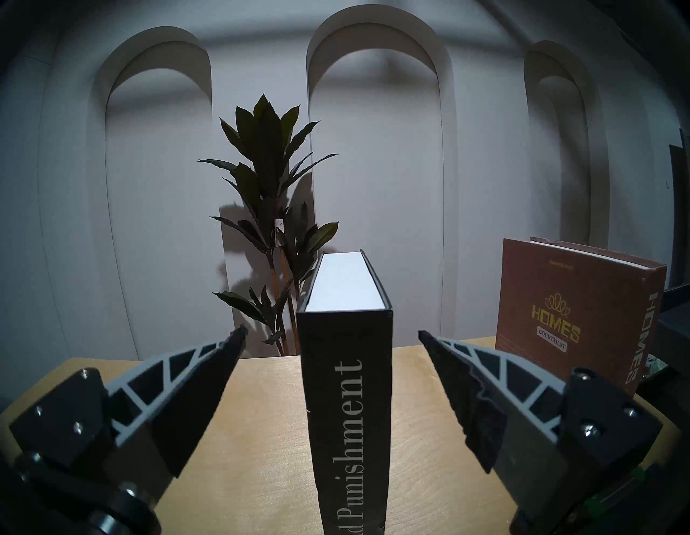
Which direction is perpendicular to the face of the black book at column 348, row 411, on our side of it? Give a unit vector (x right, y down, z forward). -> x=0.02, y=0.21, z=-0.98
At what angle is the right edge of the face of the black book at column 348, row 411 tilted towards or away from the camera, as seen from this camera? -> away from the camera by 2 degrees
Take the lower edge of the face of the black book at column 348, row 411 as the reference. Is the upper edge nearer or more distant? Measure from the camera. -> nearer
